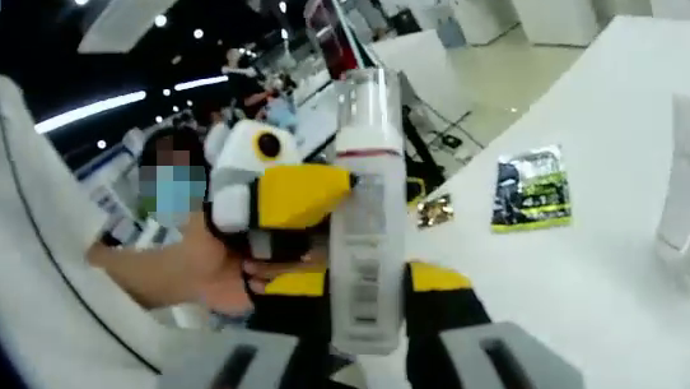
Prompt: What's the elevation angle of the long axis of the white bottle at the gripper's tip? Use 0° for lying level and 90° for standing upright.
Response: 42 degrees

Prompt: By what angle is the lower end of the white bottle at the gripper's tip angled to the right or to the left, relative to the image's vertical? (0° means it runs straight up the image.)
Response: 2 degrees to the left

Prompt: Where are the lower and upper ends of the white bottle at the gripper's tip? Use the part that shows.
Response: (365, 354) and (376, 69)

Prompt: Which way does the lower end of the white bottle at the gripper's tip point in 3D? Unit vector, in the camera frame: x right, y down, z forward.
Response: (-0.04, 1.00, 0.01)

